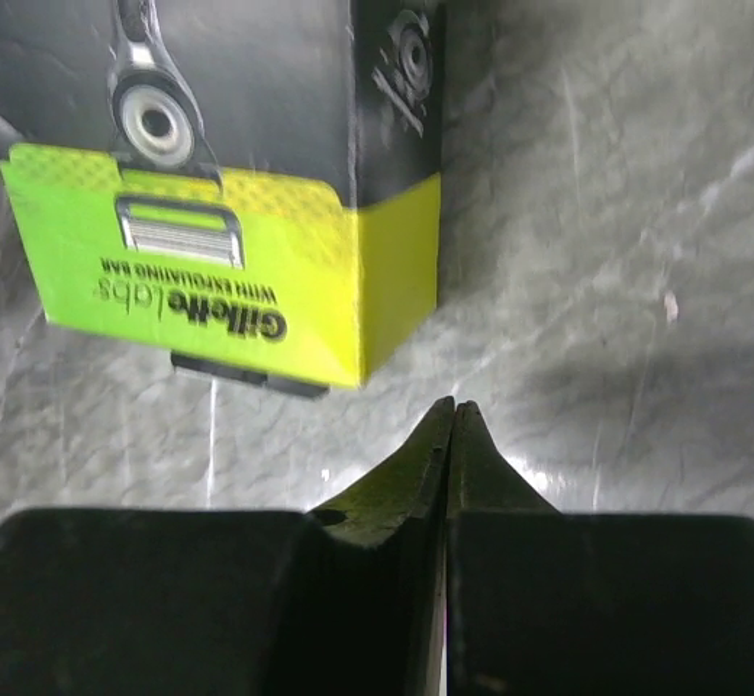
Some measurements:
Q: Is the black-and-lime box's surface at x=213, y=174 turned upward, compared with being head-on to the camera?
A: No
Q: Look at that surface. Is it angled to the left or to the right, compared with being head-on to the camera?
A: To the left
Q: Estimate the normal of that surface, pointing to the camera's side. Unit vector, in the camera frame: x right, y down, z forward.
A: (-0.38, 0.43, -0.82)
